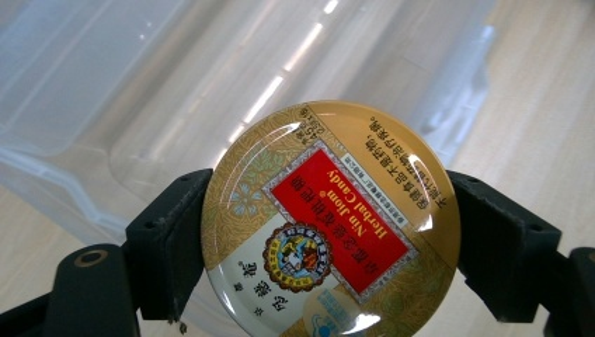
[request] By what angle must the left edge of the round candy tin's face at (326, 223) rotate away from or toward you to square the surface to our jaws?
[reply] 0°.
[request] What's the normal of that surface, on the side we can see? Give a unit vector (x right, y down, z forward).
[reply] (-0.01, -0.05, -1.00)
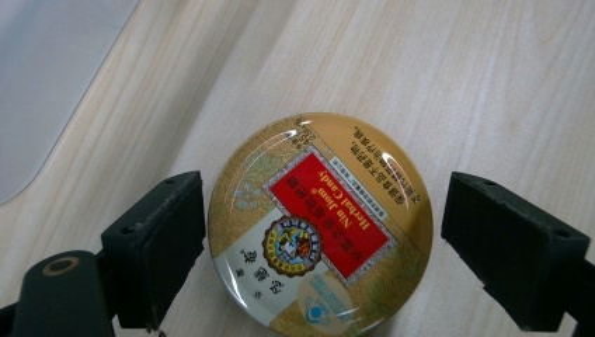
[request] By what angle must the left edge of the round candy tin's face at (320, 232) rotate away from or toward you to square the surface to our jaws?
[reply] Turn it away from me by 2°.
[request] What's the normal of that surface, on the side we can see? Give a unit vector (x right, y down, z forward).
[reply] (0.03, -0.15, -0.99)
